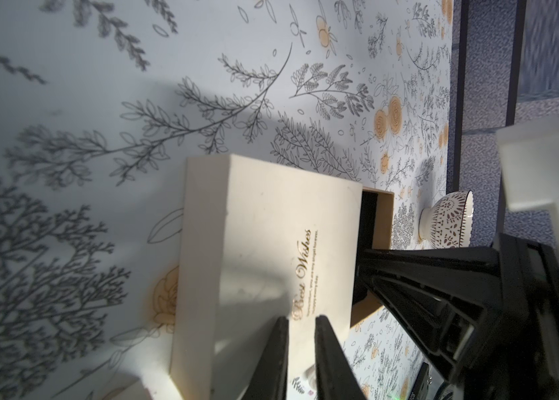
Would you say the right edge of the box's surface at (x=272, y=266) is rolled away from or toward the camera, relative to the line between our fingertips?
away from the camera

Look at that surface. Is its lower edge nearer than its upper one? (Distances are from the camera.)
nope

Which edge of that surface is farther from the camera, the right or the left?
the right edge

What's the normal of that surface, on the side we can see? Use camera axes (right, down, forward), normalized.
x=0.65, y=0.11, z=-0.75

